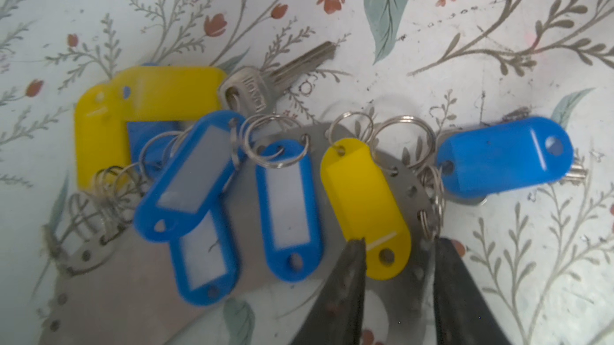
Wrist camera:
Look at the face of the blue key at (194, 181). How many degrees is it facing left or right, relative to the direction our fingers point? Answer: 40° right
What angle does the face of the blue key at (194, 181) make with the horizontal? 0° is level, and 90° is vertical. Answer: 53°
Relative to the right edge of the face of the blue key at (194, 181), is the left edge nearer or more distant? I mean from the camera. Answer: Nearer
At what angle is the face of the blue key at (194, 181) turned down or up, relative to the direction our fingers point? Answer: 11° up
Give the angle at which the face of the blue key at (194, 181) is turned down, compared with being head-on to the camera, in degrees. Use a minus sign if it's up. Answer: 25
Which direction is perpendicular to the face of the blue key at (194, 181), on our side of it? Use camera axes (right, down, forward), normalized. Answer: (0.42, 0.41, -0.81)
